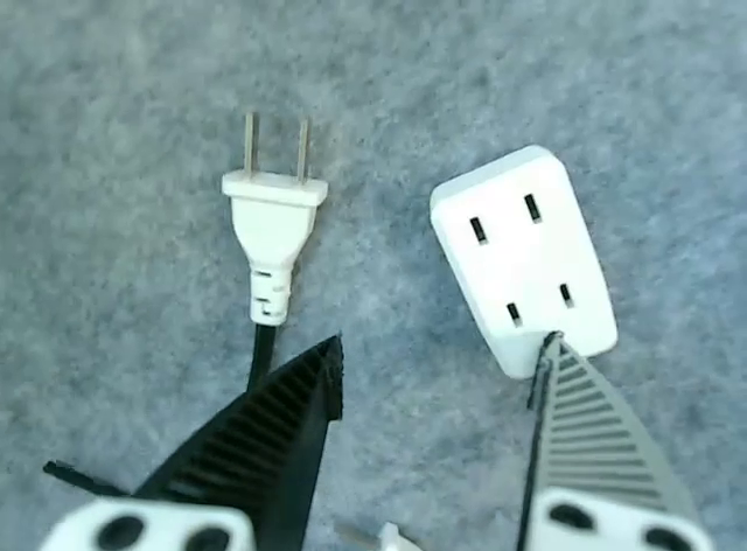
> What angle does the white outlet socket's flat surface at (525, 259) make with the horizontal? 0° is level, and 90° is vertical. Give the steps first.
Normal (right, down, forward): (-0.08, 0.32, -0.94)
Up: (-0.10, 0.28, -0.95)
Result: 3 degrees
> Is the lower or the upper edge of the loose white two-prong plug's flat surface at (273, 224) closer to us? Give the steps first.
Normal (right, down, forward): (-0.07, 0.40, -0.92)
Result: upper
